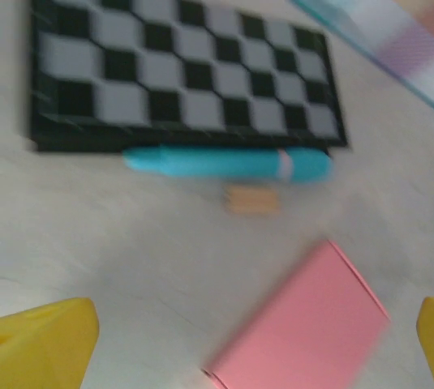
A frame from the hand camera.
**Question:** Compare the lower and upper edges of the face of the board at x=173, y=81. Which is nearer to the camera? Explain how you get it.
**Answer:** Normal (right, down, forward): x=0.33, y=-0.23, z=-0.91
Result: the lower edge

